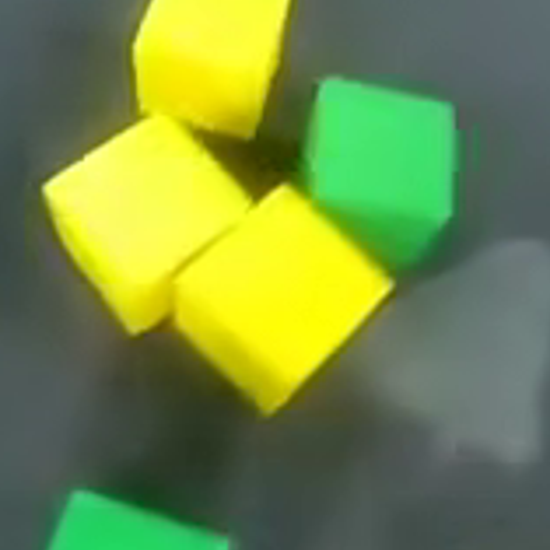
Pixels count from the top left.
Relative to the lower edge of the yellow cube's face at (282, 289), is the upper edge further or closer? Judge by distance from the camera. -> further
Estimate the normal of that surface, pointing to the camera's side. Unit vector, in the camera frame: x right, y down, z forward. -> [0.12, -0.31, -0.94]
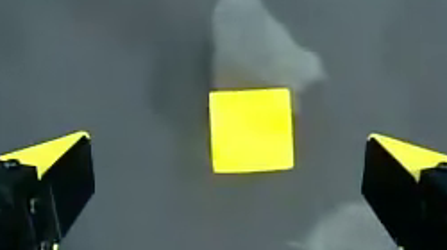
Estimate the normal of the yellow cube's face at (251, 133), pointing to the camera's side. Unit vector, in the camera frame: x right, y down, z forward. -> [-0.05, 0.17, -0.98]
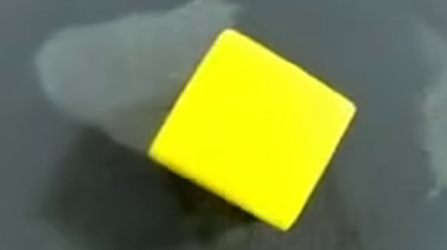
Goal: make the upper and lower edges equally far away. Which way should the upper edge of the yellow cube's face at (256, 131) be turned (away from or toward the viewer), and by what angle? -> turn it toward the viewer by 1 deg
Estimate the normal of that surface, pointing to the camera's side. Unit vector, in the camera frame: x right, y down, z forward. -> [0.01, -0.04, -1.00]
